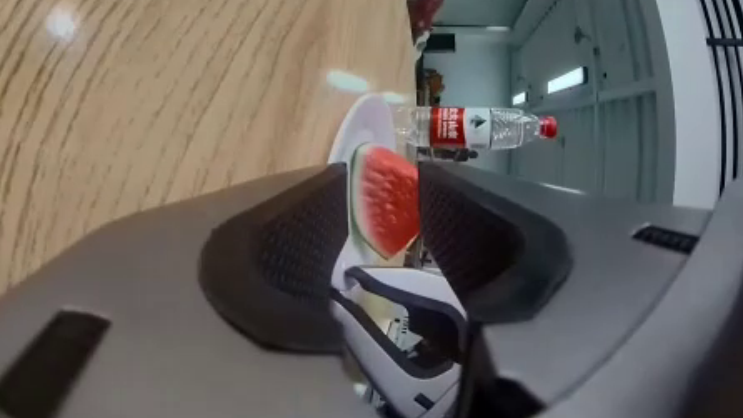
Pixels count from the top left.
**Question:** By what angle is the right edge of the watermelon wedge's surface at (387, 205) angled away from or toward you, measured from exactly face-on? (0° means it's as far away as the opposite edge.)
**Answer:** 0 degrees.

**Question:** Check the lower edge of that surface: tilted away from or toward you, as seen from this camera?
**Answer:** Away.

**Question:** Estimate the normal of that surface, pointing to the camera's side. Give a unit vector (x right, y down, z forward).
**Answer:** x=-0.06, y=0.50, z=-0.86

